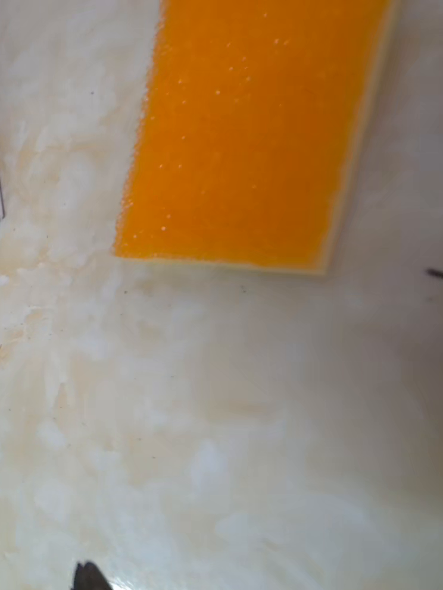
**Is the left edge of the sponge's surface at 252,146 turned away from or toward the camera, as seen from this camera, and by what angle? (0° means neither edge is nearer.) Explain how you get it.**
Normal (right, down, forward): (-0.27, -0.13, -0.95)
Result: Away by 16°

